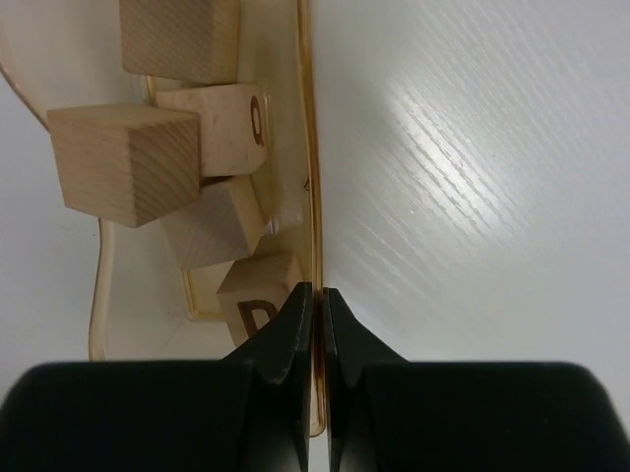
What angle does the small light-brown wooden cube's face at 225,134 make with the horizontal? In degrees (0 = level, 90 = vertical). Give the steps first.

Normal (right, down, forward): (0.24, 0.30, -0.92)
Up: (-0.08, 0.37, -0.93)
Result: 19 degrees

